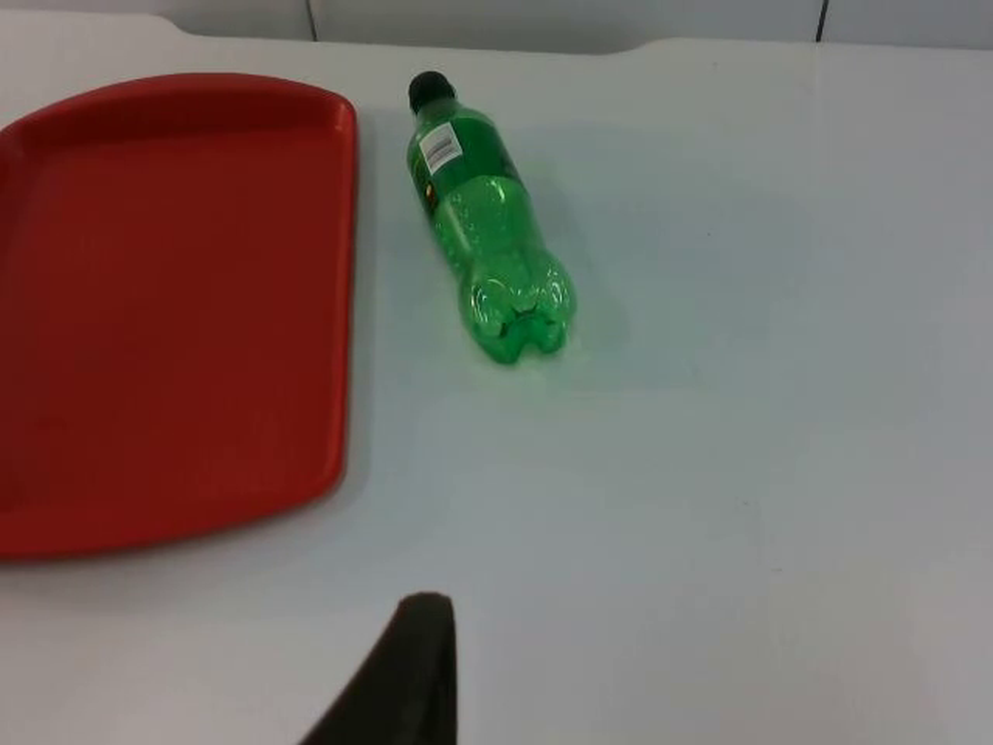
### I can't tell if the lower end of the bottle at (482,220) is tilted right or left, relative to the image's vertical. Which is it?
Right

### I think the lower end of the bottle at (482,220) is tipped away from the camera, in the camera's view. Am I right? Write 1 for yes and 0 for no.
0

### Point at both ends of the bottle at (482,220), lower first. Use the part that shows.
(542,356) and (418,75)

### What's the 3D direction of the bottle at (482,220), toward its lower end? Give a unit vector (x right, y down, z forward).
[0.31, 0.77, -0.55]

